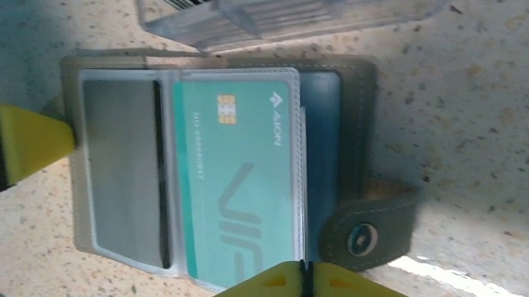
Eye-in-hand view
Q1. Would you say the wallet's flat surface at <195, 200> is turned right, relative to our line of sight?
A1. Nope.

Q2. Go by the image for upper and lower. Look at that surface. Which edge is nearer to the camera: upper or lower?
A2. Upper.

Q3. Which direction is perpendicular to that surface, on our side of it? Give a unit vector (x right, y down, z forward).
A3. [-0.58, 0.15, -0.80]

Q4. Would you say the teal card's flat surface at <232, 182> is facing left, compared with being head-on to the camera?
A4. Yep.

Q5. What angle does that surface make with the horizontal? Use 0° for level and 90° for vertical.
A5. 2 degrees.

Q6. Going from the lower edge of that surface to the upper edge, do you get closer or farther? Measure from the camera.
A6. Closer.

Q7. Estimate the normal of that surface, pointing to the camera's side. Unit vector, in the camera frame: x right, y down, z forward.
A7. [-0.54, 0.18, -0.82]

